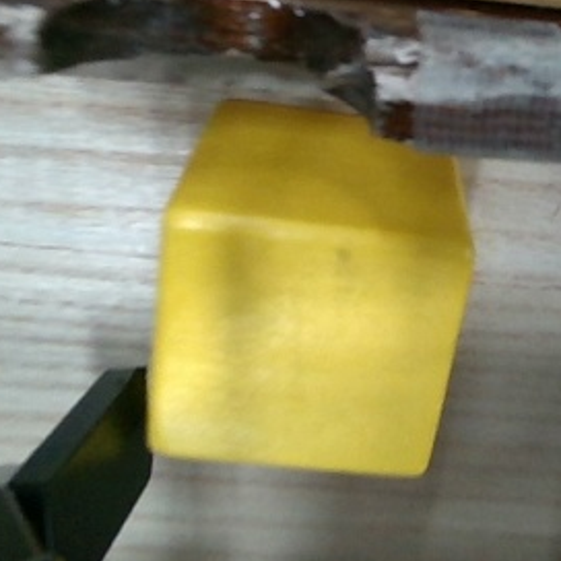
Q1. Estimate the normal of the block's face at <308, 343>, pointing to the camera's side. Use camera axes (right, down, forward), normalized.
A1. (-0.10, 0.56, -0.82)

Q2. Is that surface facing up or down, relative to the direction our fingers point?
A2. Down

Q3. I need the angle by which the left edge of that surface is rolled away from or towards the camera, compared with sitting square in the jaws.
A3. Towards the camera by 4 degrees

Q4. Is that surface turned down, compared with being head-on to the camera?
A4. Yes

